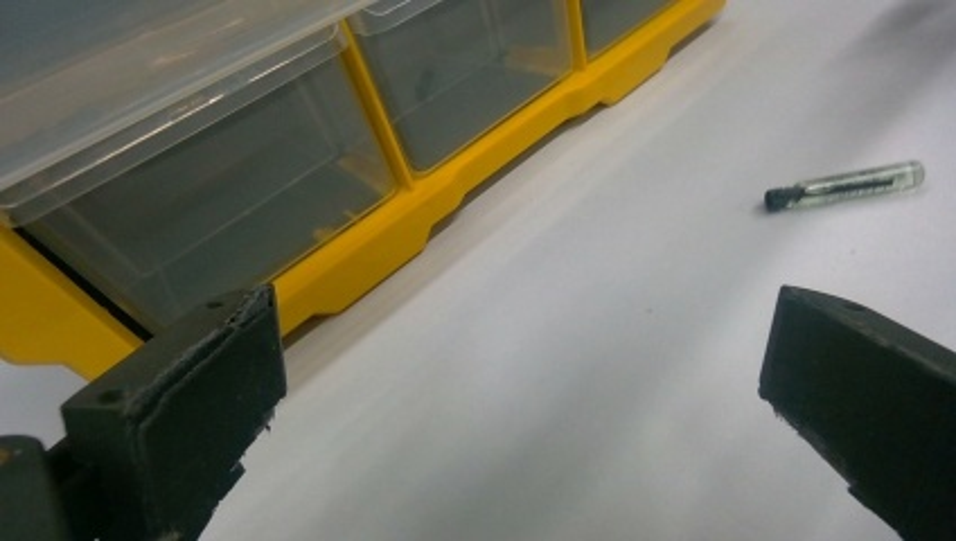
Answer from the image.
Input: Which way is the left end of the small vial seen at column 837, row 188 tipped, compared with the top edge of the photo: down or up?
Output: down
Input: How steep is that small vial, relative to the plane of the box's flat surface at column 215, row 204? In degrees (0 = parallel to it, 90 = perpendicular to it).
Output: 42°
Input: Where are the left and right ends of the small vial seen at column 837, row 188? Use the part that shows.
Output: column 765, row 201 and column 924, row 172
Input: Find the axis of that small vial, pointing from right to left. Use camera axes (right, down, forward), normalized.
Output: x=-0.97, y=0.17, z=0.17
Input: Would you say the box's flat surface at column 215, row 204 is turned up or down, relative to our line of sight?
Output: down
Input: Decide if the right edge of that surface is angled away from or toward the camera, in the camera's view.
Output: away
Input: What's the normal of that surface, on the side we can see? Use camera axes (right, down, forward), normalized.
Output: x=0.66, y=0.44, z=-0.61
